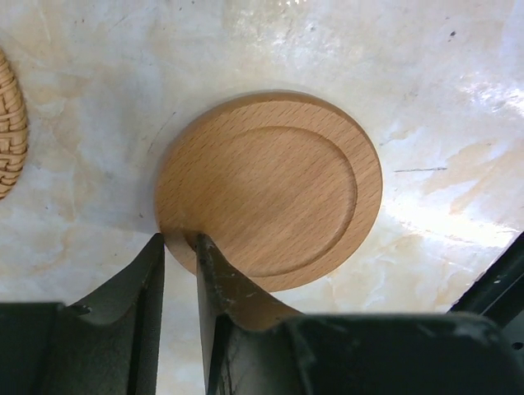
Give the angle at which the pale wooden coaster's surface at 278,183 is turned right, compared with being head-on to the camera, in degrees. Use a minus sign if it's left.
12
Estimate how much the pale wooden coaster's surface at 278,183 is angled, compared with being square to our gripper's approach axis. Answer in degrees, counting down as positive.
-22
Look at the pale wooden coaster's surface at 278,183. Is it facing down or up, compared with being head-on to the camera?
down
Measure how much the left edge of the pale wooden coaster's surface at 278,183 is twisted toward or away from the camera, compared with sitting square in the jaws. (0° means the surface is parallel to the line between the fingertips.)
away by 3 degrees
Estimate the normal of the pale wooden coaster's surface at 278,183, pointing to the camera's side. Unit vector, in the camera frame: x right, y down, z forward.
[0.14, 0.47, -0.87]
